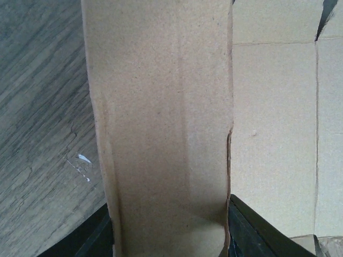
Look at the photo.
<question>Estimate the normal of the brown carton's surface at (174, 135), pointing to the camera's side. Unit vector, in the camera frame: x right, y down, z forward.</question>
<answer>(0.09, 0.16, -0.98)</answer>
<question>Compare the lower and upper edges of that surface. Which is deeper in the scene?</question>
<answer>The lower edge</answer>
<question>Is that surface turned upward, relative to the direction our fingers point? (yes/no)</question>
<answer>Yes</answer>
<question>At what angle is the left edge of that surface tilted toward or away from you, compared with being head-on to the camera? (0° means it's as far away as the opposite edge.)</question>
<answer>Toward me by 6°</answer>
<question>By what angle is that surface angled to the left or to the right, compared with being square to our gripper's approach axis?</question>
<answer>To the right by 6°</answer>
